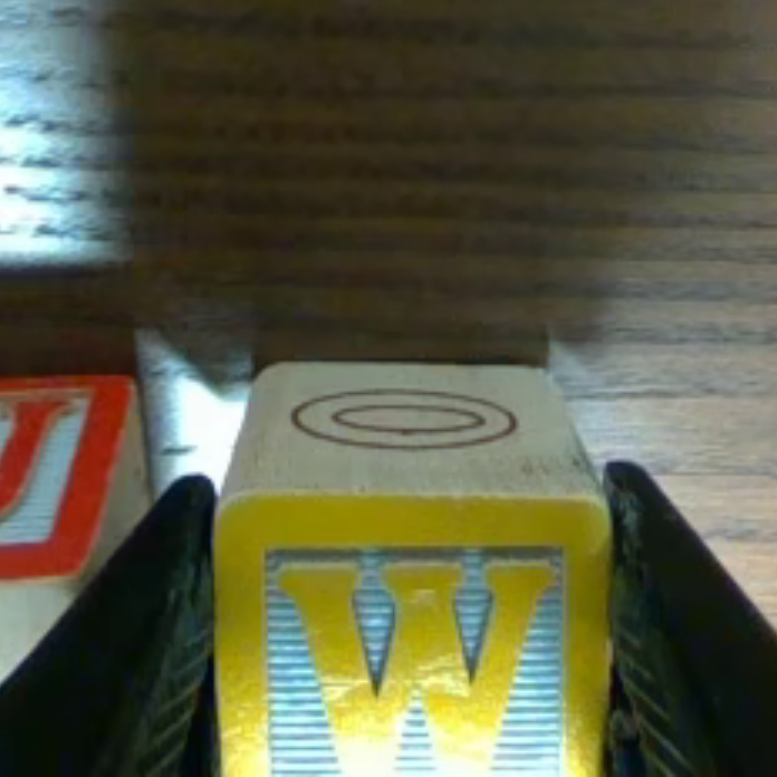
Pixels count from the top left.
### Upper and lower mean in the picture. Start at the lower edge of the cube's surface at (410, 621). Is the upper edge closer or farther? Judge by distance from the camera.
closer

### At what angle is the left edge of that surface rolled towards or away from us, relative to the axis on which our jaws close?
4° towards

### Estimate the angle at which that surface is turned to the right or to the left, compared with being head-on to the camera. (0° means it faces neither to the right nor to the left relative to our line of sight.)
5° right

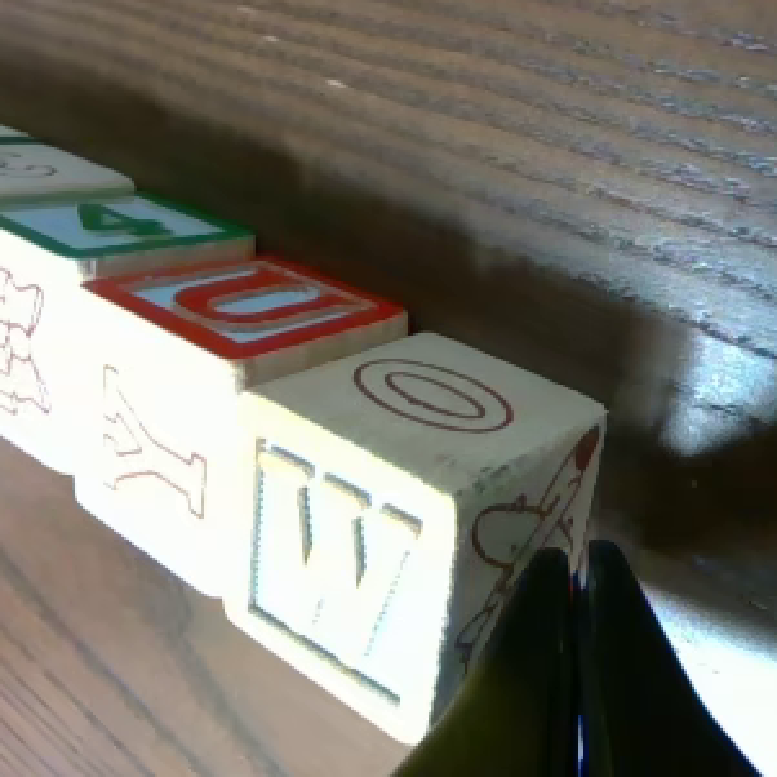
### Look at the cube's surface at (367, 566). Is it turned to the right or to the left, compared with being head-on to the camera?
left

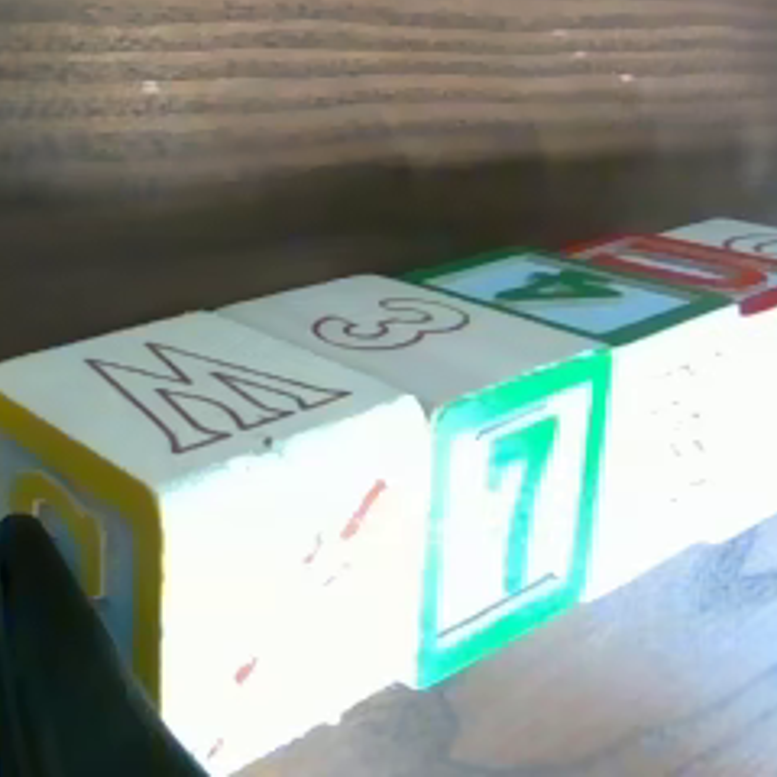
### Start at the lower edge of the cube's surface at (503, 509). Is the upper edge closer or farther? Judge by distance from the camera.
closer

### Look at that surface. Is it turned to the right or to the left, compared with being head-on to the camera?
right

